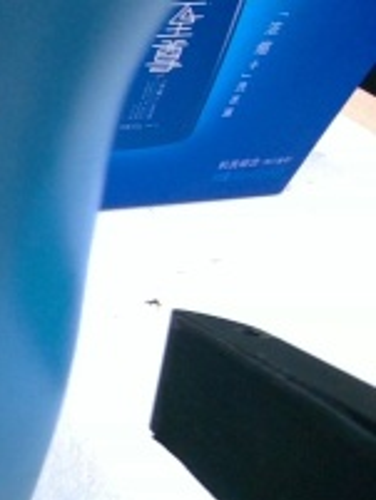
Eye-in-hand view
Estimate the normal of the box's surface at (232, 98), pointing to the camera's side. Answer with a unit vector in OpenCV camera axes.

(0.48, 0.67, -0.57)

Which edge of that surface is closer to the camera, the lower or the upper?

The upper edge.

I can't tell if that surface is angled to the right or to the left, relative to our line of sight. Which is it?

To the right.

